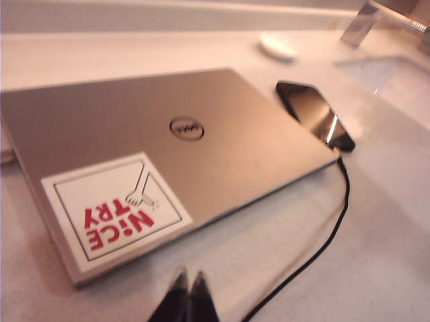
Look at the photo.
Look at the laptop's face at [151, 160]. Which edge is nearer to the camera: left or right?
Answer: Left.
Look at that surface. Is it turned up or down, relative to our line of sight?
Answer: Up.
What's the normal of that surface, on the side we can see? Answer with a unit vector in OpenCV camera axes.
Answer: (0.25, -0.72, -0.65)
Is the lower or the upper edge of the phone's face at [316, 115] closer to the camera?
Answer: Lower.
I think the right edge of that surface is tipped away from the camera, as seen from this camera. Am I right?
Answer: Yes.
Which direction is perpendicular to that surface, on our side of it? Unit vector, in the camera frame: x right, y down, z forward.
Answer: (0.25, -0.71, -0.66)
